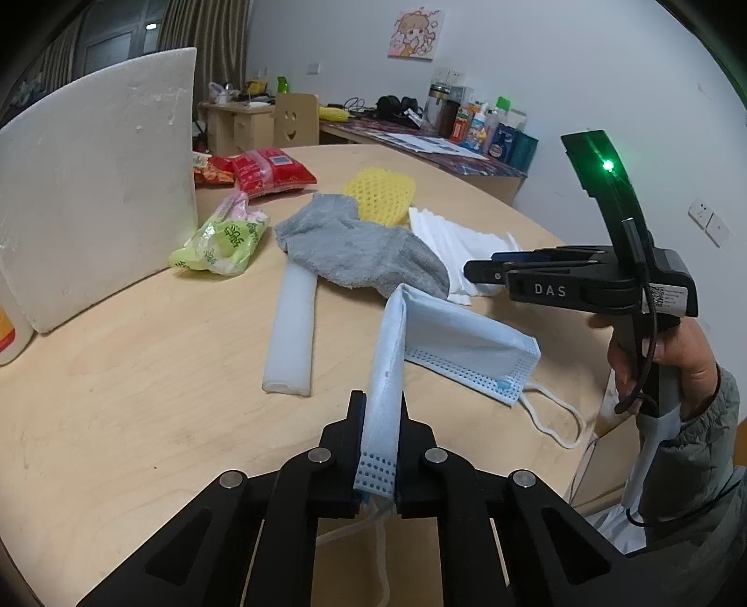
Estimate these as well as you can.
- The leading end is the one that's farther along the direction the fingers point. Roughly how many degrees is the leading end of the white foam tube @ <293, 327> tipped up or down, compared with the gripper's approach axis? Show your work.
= Ends: upper <302, 260>; lower <287, 394>
Axis, lower to upper (right, down, forward): x=-0.09, y=-0.71, z=0.70
Fingers: x=0.00, y=-0.19, z=0.98
Result: 35 degrees up
